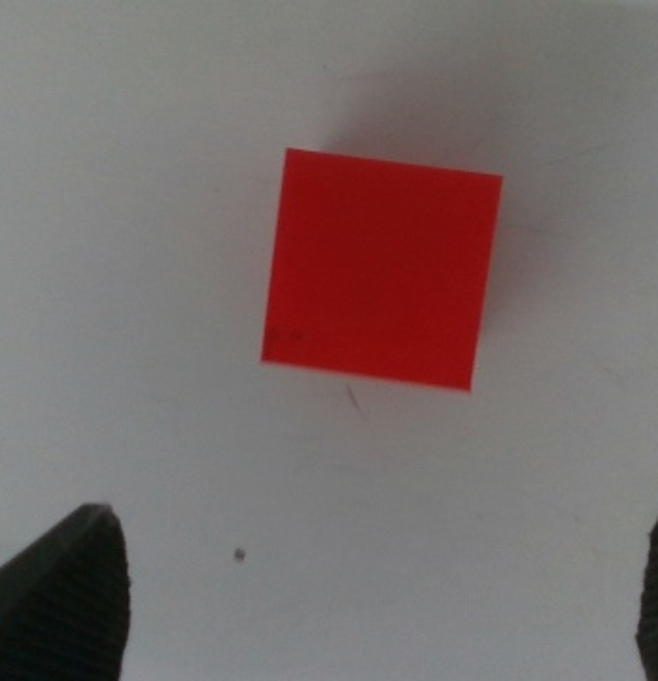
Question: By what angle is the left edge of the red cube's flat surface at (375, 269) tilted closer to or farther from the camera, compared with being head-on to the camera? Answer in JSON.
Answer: {"direction": "farther", "degrees": 2}

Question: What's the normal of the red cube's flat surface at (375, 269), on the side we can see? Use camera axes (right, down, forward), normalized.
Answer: [-0.08, 0.11, -0.99]

